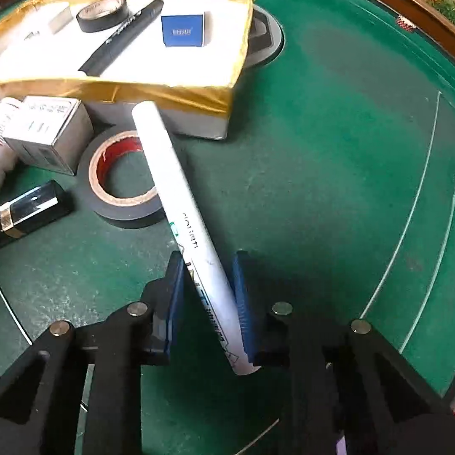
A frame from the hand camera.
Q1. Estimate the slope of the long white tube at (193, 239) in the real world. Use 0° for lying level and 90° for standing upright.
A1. 6°

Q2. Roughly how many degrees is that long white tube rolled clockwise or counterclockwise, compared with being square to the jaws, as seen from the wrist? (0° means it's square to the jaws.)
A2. Counterclockwise by 25°

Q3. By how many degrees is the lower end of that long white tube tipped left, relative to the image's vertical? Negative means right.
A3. -22

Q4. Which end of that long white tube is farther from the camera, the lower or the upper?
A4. The upper end

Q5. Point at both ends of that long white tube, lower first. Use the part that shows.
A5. (250, 373) and (143, 102)

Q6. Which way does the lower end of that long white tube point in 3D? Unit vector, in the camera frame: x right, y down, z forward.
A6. x=0.39, y=0.92, z=-0.11

